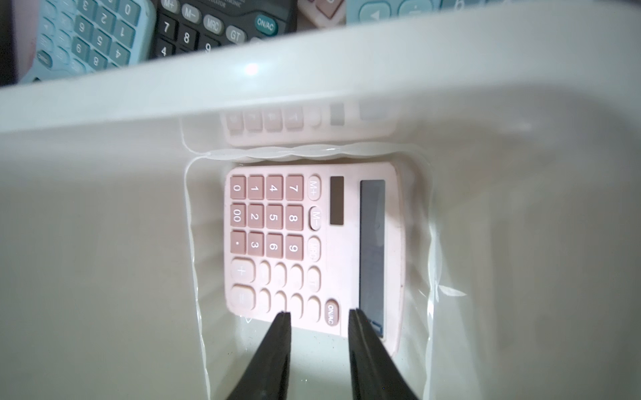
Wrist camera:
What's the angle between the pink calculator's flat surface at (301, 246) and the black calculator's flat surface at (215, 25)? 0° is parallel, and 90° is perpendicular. 9°
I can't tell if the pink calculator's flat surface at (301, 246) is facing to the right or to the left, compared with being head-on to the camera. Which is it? left
